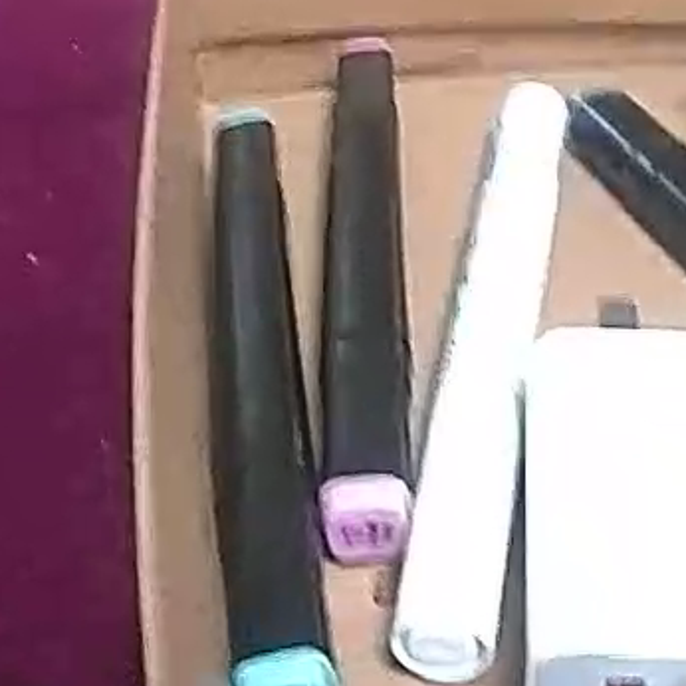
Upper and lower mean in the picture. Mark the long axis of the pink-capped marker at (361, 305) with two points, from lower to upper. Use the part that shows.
(368, 564) and (362, 46)
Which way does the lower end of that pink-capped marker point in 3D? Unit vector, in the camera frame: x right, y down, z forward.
x=0.00, y=0.65, z=-0.76
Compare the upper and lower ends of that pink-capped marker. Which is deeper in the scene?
upper
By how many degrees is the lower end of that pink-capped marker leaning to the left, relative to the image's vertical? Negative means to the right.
-1
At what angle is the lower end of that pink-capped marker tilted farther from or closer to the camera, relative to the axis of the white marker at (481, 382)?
closer by 2°
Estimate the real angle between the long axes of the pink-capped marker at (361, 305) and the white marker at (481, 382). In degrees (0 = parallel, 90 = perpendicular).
12°
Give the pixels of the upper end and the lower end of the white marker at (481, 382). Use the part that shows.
(539, 83) and (429, 684)
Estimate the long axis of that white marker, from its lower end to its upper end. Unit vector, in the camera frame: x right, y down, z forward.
x=0.20, y=-0.64, z=0.74
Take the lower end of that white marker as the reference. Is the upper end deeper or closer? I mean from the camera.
deeper
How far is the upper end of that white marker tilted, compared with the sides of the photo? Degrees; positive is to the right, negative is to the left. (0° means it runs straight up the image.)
10
